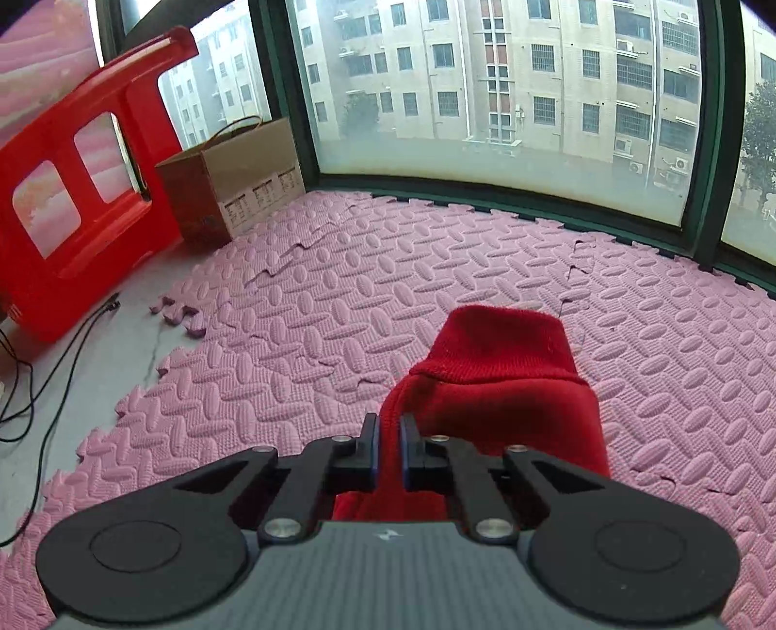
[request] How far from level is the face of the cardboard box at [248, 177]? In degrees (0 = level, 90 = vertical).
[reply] 90 degrees
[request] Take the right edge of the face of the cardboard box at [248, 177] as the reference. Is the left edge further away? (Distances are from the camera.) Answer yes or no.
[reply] no
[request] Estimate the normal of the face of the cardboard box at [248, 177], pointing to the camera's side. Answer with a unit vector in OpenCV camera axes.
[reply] x=0.87, y=0.21, z=-0.45
